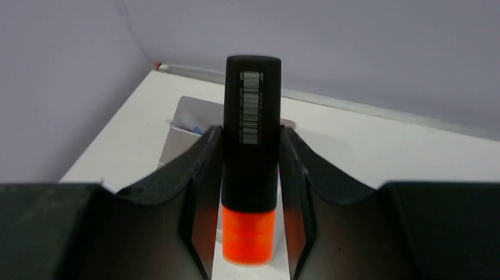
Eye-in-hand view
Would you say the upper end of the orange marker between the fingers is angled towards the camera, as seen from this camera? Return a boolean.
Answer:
true
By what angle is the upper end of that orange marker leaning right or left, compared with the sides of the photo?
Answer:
right by 2°
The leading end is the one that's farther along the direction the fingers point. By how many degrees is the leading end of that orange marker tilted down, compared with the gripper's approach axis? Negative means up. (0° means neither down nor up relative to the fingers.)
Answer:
-45
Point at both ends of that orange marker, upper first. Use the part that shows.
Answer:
(254, 56) and (247, 265)
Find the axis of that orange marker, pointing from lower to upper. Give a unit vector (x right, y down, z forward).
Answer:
(0.03, -0.97, -0.23)
